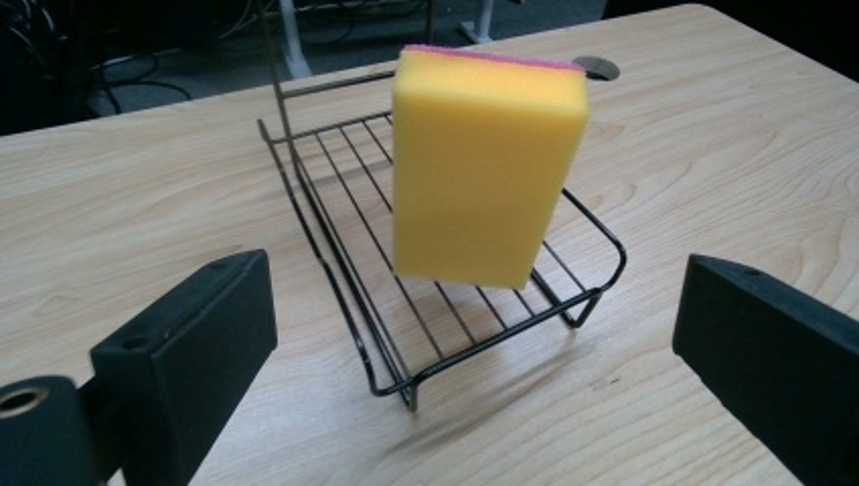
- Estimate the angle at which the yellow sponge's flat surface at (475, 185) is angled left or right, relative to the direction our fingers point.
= left by 6 degrees
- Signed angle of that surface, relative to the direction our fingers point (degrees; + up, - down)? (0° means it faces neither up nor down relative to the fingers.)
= -31
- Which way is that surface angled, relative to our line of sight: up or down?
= down
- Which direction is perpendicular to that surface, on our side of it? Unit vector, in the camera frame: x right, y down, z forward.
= [-0.09, 0.74, -0.66]
